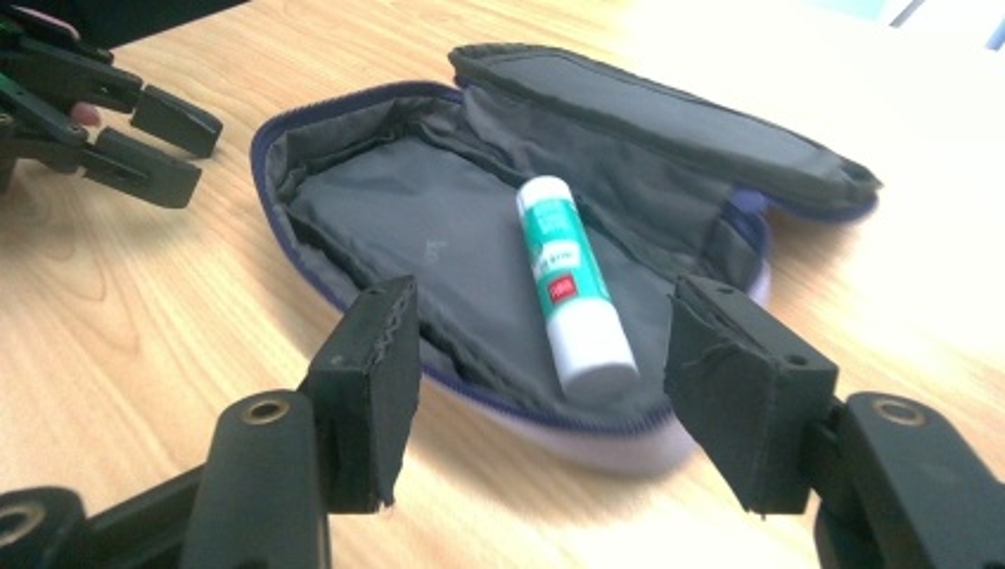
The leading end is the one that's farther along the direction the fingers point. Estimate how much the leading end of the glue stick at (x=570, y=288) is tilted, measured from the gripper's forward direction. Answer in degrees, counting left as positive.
10

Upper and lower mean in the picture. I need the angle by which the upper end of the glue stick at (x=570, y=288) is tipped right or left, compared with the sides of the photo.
left by 17°

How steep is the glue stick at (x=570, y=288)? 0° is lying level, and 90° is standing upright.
1°

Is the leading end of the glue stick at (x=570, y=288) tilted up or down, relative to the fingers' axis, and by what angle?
up by 32°

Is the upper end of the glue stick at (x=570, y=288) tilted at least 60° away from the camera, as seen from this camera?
no

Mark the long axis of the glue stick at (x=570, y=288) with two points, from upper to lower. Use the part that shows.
(x=537, y=177) and (x=604, y=401)

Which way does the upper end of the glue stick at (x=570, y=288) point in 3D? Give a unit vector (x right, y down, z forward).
[-0.15, -0.76, 0.63]

